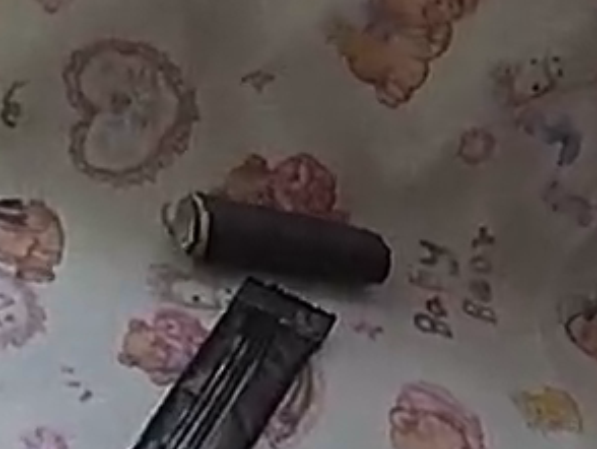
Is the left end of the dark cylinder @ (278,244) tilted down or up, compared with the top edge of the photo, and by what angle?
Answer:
12 degrees up
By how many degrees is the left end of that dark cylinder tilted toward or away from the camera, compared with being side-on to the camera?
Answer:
26 degrees toward the camera
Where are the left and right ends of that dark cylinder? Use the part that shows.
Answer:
(166,222) and (391,269)
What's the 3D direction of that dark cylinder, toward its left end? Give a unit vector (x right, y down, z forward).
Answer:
[-0.87, -0.21, -0.44]
